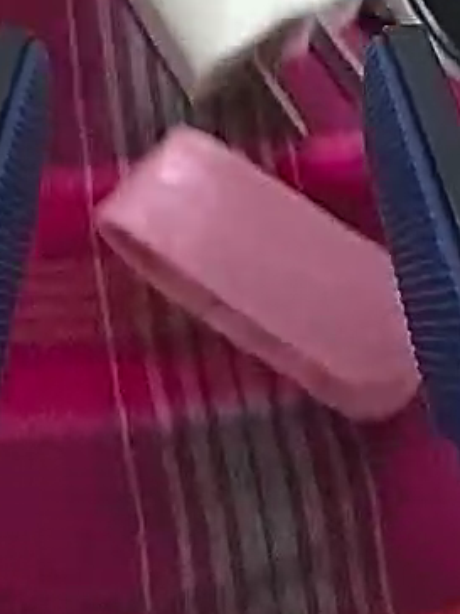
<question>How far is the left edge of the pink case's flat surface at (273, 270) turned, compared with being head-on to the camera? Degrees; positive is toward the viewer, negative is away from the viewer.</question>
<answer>4</answer>
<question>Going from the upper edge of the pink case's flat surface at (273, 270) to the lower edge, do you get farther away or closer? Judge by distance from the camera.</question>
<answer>Closer</answer>
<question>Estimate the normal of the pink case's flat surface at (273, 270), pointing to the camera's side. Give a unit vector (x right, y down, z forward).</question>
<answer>(0.03, -0.27, -0.96)</answer>
